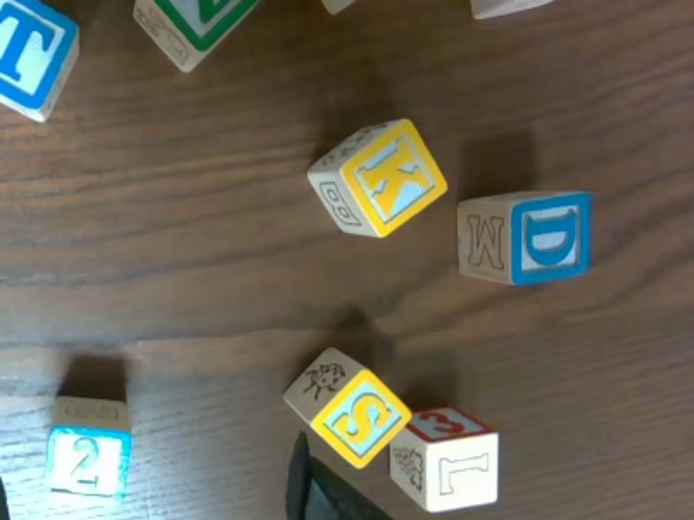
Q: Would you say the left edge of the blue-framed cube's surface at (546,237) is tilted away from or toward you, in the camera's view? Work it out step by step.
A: Normal (right, down, forward): [0.43, 0.11, -0.89]
Result: toward me
